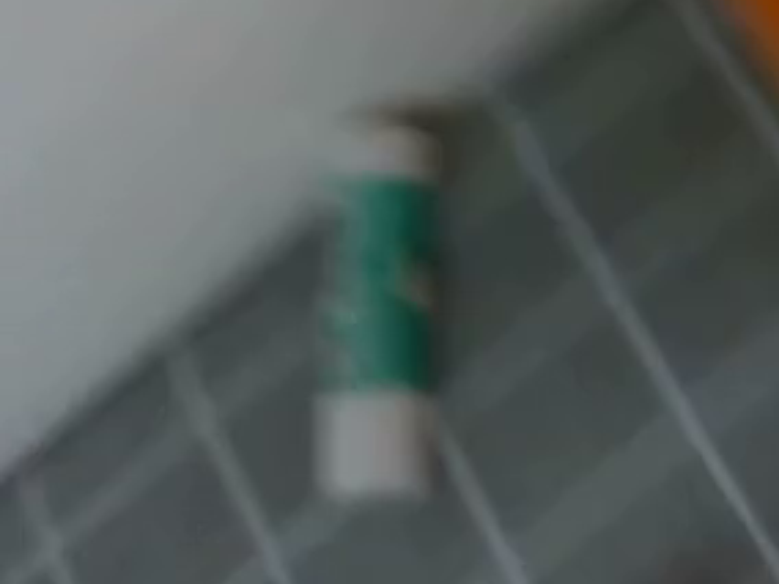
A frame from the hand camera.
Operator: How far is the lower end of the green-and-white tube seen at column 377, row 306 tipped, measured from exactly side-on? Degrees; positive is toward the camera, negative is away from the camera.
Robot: 7
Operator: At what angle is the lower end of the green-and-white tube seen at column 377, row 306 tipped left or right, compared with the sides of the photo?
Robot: Left by 2°
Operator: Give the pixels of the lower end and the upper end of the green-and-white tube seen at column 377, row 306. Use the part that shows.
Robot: column 370, row 501 and column 384, row 122
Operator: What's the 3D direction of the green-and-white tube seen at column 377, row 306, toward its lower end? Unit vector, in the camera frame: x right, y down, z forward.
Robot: (0.00, 0.99, -0.13)
